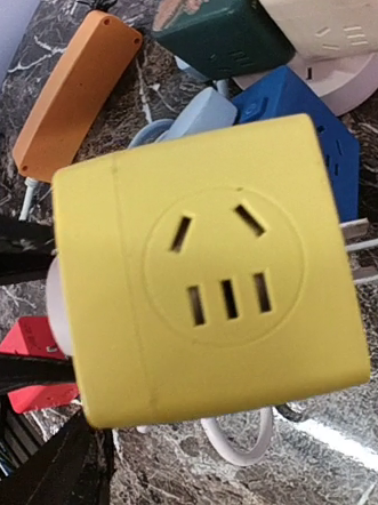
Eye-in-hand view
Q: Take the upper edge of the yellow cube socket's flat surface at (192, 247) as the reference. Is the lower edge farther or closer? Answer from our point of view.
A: Closer.
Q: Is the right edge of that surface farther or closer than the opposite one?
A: Closer.
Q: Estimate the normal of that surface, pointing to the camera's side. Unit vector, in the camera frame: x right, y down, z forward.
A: (-0.19, -0.13, -0.97)
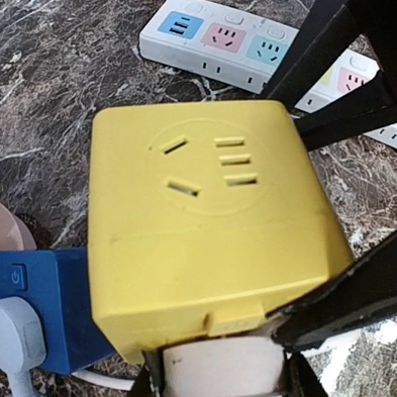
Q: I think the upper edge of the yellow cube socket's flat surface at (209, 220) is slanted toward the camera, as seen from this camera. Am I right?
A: No.
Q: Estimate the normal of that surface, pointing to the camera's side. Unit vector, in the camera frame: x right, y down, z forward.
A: (0.08, -0.56, -0.82)
